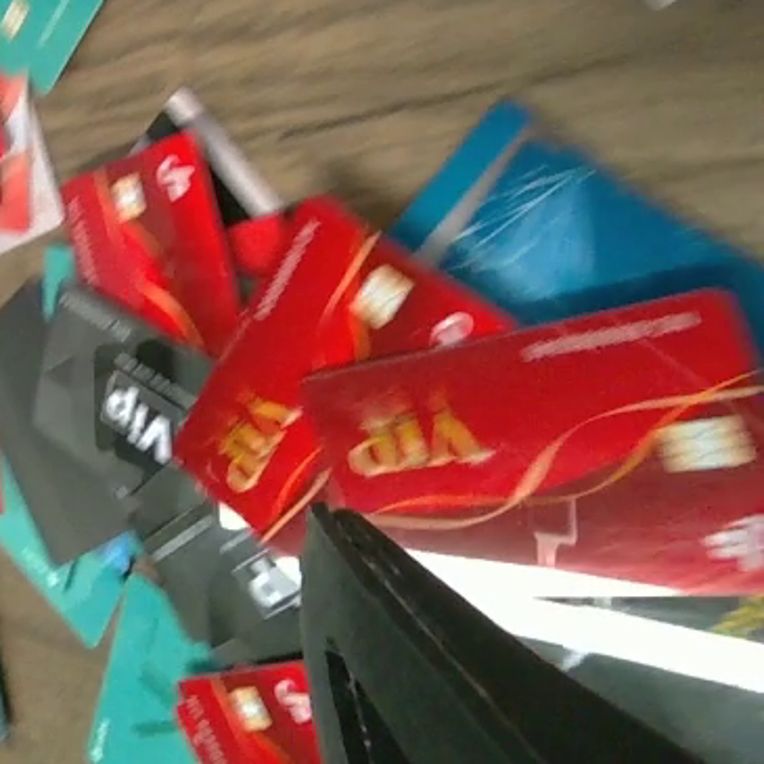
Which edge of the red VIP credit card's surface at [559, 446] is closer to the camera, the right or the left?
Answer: The right edge.
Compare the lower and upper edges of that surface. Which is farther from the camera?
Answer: The lower edge.
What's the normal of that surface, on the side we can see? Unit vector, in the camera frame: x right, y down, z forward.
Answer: x=-0.37, y=0.28, z=-0.89
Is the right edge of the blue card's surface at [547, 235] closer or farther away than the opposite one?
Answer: Closer.
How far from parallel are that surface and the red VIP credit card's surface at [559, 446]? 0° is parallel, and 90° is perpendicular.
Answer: 4°.
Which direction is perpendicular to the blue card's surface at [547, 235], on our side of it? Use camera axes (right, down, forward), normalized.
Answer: x=-0.40, y=0.22, z=-0.89
